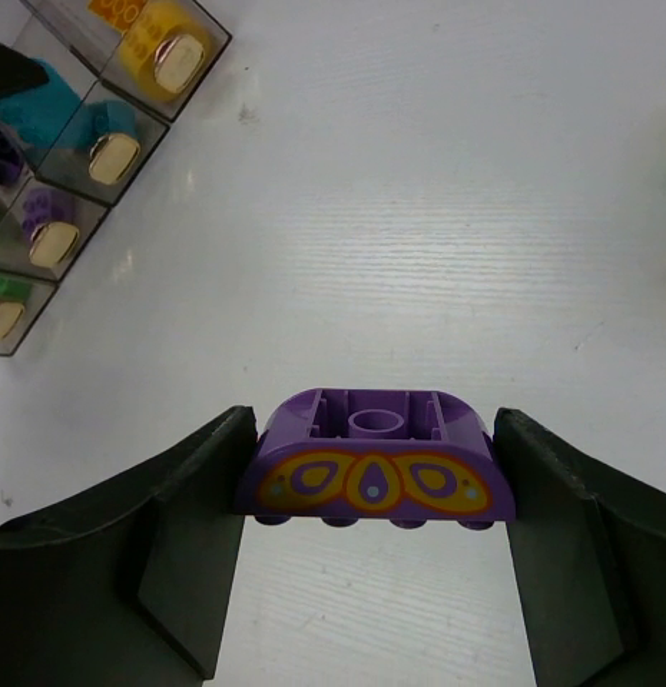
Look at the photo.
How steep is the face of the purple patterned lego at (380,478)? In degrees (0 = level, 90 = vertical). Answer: 31 deg
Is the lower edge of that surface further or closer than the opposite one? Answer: further
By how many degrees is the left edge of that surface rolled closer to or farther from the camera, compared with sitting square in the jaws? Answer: closer by 1 deg
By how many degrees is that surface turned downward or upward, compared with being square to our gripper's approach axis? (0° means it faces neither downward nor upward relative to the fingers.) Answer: up by 36 deg
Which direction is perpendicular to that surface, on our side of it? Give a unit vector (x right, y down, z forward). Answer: (-0.07, 0.23, -0.97)
